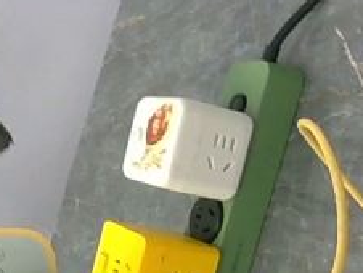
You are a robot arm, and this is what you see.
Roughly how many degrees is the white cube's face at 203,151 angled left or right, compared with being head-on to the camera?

right by 35°

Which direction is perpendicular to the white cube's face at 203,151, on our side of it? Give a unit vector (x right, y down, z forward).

[0.55, 0.08, -0.83]

